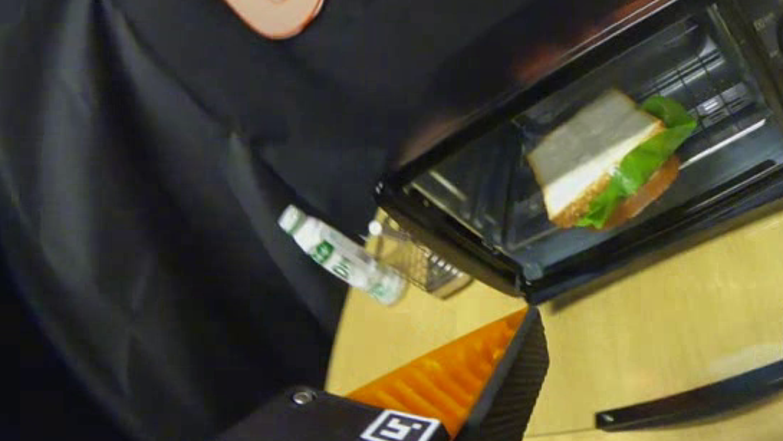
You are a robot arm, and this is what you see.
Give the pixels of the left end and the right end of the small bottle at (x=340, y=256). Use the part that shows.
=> (x=282, y=212) and (x=401, y=296)
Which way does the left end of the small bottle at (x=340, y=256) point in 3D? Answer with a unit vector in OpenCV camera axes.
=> [-0.72, -0.59, -0.36]
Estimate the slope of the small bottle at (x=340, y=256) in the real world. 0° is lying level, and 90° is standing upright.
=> 83°.
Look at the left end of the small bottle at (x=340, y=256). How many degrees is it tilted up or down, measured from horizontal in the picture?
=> 35° up.
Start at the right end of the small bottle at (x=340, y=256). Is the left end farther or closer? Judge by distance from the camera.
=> Closer.
